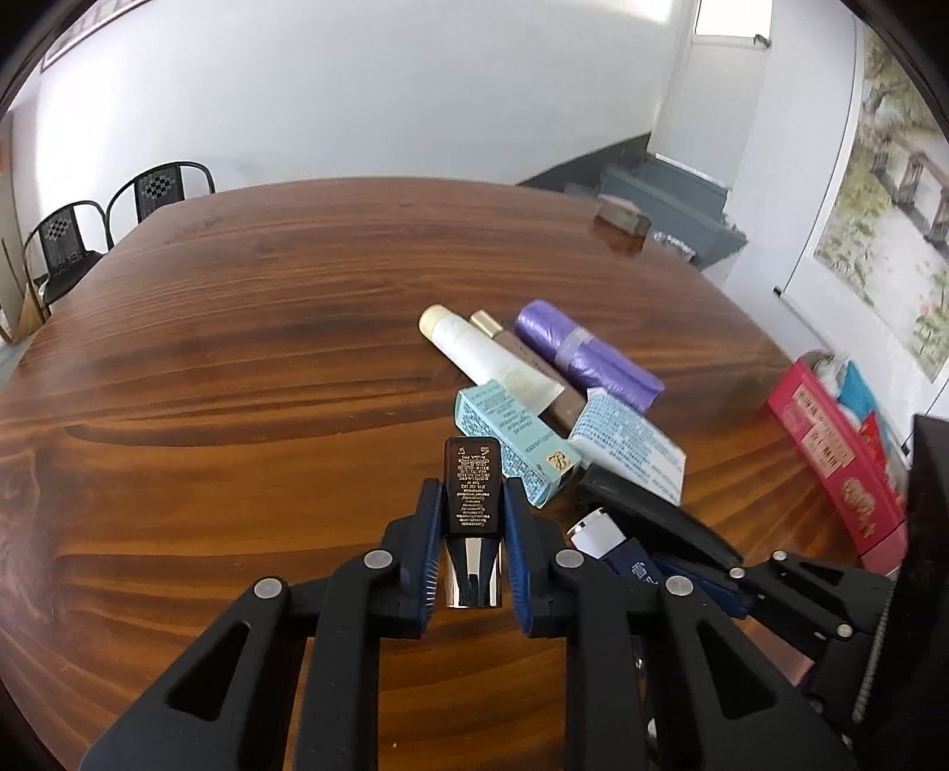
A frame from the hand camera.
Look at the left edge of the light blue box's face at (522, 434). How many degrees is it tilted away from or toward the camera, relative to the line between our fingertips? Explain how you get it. Normal (right, down, forward): x=0.17, y=-0.71, z=-0.68
Line between the fingertips: x=1.00, y=0.01, z=0.03
Result: 8° toward
